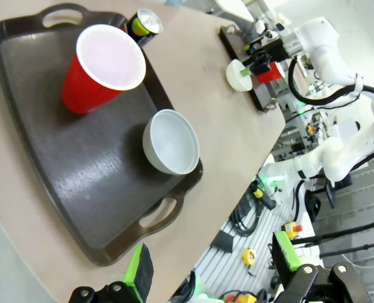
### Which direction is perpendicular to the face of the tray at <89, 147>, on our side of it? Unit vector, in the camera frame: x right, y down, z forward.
[0.72, -0.27, -0.64]

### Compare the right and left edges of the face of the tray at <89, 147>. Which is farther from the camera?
the right edge

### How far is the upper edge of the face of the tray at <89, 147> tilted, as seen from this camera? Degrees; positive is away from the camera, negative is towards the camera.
18

